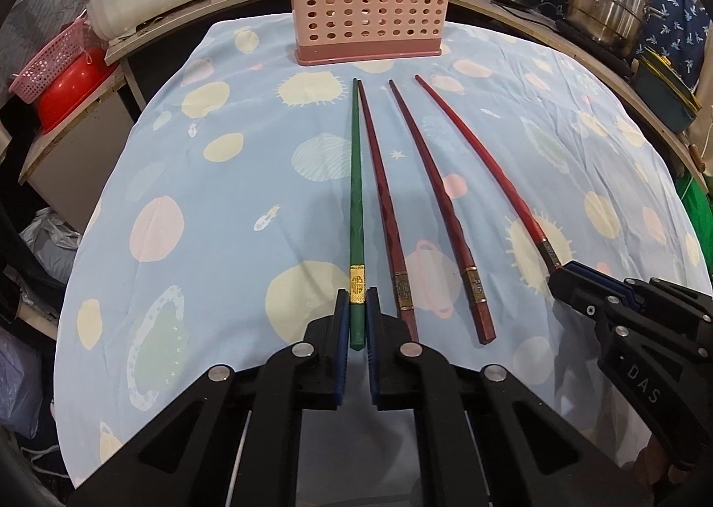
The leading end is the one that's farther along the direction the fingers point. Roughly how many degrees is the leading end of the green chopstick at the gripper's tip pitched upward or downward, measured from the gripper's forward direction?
40° upward
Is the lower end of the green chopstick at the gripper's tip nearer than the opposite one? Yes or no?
Yes
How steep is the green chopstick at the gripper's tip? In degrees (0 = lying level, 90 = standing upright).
2°
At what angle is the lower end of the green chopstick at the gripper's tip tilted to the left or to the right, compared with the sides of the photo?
1° to the right
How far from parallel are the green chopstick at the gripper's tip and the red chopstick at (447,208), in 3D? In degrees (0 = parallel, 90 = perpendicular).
7°
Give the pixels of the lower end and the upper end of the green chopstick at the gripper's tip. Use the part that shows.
(358,350) and (354,78)
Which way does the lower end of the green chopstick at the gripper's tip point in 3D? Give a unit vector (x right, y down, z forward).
(0.01, 0.88, -0.48)
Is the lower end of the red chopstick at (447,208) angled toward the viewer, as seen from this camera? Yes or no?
Yes
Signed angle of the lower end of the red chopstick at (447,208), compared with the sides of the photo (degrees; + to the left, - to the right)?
-21
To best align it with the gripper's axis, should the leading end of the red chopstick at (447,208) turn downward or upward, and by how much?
Turn it 42° downward
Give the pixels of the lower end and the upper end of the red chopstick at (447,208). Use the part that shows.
(489,342) and (389,80)
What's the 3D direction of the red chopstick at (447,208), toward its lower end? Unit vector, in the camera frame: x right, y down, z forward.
(0.13, 0.88, -0.45)
